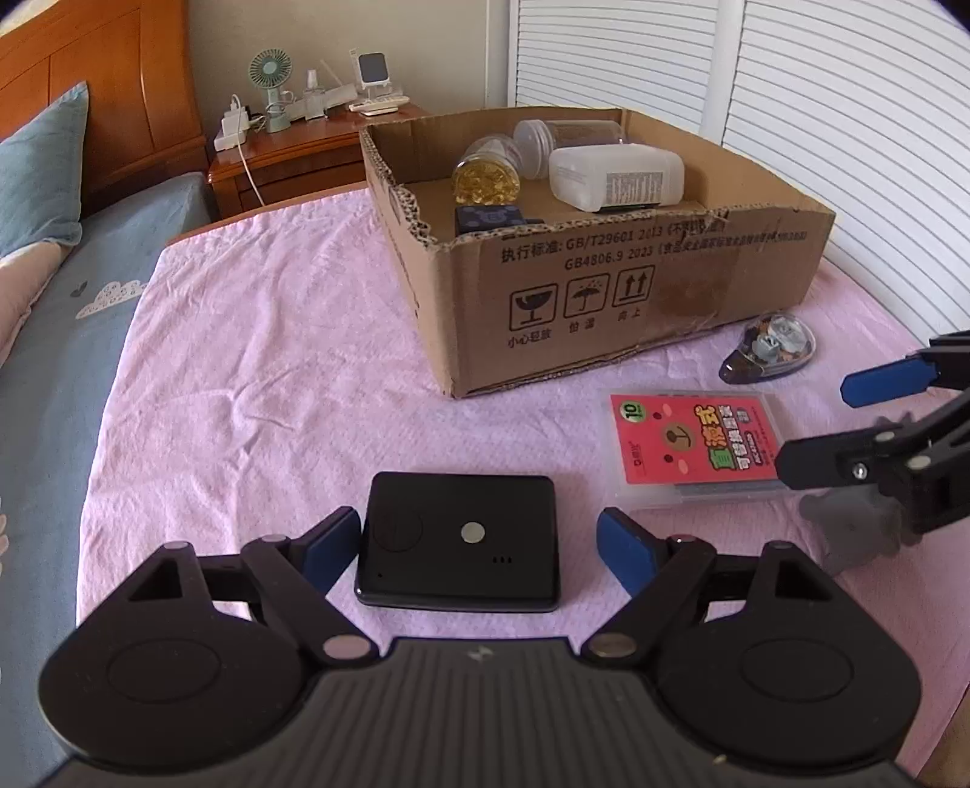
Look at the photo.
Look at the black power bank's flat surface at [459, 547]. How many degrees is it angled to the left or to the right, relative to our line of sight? 3° left
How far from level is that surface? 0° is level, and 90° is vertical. 1°
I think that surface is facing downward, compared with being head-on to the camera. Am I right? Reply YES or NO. NO
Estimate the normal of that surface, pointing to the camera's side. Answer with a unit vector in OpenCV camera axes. [0.00, -0.66, -0.75]
